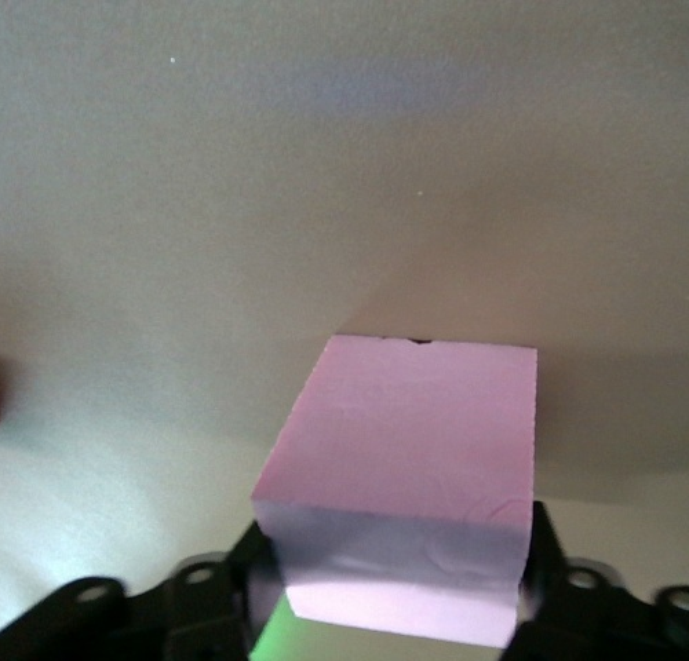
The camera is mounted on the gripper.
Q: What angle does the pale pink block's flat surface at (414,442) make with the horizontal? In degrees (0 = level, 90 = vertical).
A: 86 degrees
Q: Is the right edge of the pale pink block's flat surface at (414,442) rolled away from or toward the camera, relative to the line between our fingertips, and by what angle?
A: 1 degree toward
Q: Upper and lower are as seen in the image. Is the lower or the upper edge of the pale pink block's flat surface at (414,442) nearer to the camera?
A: Lower
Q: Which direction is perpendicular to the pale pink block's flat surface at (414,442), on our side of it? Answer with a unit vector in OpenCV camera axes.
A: [-0.15, -0.75, -0.65]
